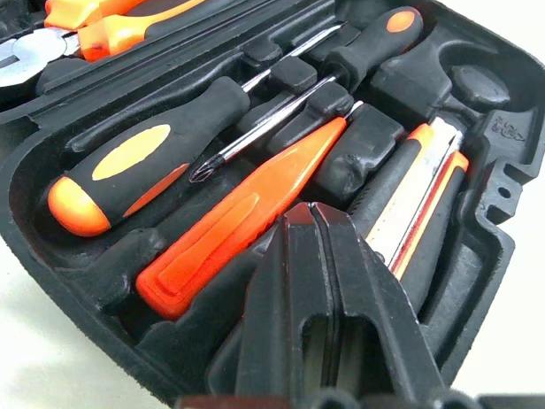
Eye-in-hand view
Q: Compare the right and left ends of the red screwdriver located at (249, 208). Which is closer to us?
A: Left.
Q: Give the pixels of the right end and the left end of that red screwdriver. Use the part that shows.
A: (344, 117) and (148, 304)
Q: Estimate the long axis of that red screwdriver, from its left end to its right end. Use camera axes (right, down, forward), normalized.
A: [0.62, -0.62, 0.47]
